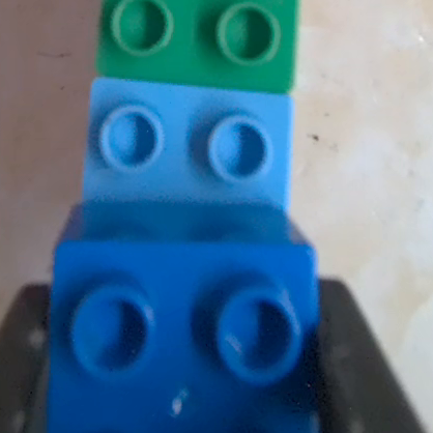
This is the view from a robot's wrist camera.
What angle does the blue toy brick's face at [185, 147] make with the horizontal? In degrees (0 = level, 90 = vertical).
4°
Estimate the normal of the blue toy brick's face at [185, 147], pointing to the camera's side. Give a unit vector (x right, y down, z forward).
(0.03, 0.15, -0.99)
